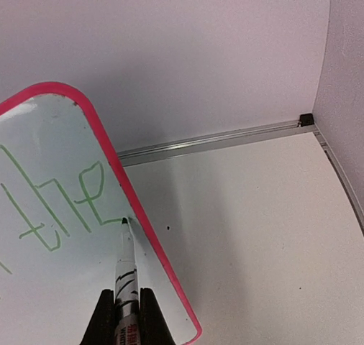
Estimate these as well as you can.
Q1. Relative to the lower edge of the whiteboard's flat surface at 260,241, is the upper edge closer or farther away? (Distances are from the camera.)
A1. Farther away.

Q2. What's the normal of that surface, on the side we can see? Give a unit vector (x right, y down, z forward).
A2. [-0.12, -0.60, -0.79]

